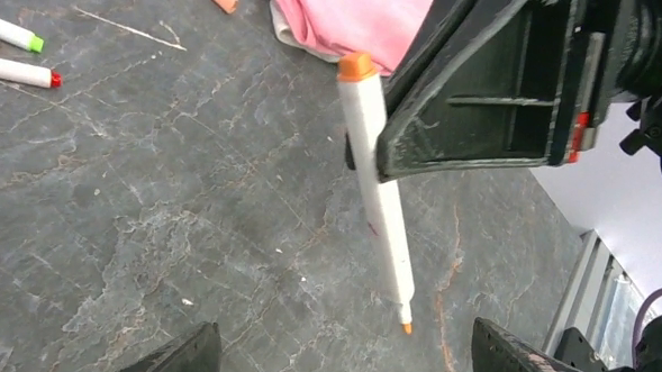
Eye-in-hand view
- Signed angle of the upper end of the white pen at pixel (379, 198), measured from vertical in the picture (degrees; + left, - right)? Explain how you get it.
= Ends: upper (348, 54); lower (409, 333)
Result: 12
